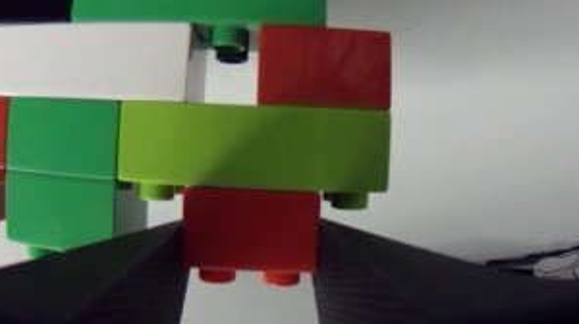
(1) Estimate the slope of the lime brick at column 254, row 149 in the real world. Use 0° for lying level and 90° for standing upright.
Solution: 3°.
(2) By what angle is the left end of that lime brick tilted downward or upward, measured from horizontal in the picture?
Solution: Up by 3°.
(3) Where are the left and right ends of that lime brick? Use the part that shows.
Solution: column 119, row 141 and column 389, row 154
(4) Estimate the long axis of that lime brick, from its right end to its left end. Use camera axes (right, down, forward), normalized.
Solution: x=-1.00, y=-0.05, z=-0.07
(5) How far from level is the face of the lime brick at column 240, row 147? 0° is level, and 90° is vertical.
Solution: 69°.
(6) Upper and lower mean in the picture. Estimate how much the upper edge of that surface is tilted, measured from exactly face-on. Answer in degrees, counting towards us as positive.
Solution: -2
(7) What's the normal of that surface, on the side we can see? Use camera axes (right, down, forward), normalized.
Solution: x=0.07, y=0.00, z=-1.00
